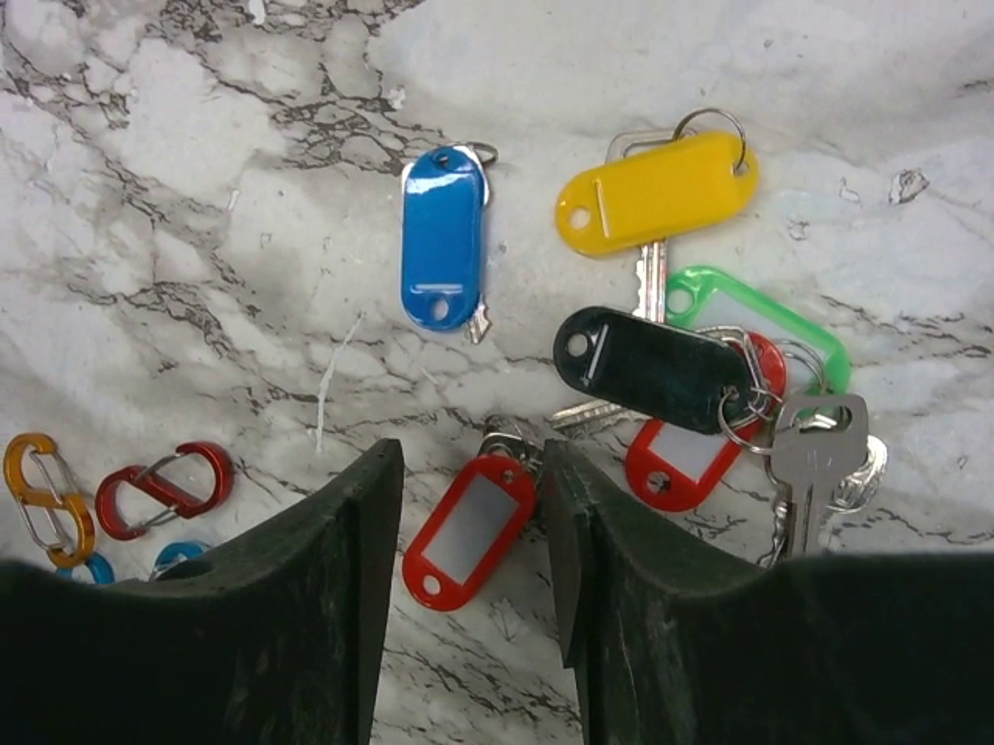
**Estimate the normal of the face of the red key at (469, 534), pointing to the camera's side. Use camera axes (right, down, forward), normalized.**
[-0.26, 0.05, -0.97]

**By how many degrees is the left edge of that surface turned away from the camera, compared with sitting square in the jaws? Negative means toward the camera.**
16

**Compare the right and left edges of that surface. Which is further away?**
the left edge

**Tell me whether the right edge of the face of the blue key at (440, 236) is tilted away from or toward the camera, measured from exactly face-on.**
toward

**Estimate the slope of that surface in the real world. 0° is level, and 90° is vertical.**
3°

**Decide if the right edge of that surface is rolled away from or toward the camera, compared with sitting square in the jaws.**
toward

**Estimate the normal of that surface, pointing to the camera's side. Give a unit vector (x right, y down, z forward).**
[-0.30, 0.03, -0.95]

